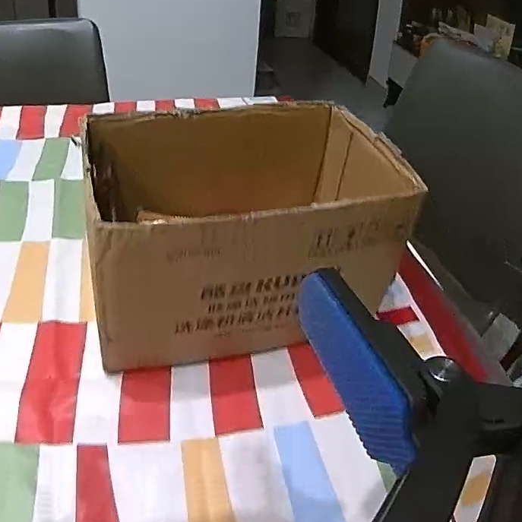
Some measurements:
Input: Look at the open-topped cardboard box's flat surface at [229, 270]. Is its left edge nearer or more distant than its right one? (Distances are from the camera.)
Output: nearer
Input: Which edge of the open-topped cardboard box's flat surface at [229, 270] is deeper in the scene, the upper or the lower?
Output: lower
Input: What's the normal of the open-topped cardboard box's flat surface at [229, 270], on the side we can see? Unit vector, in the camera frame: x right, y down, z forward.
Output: (0.32, 0.69, -0.65)
